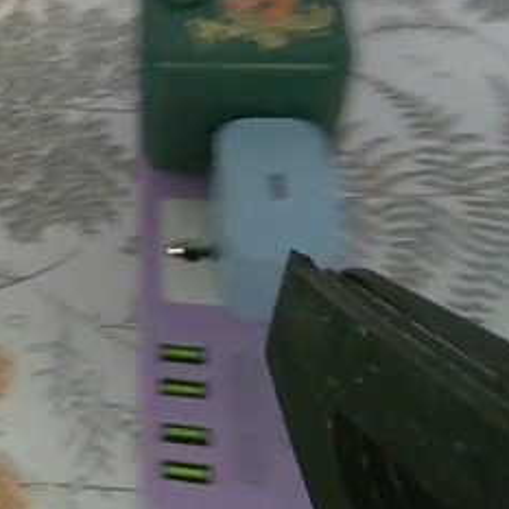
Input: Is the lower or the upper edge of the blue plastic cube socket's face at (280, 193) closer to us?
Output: lower
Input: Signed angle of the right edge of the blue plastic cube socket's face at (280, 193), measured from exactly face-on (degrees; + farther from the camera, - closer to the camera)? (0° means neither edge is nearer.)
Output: 7
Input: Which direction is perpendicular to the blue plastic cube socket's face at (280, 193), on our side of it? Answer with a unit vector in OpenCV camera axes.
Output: (0.09, -0.38, -0.92)
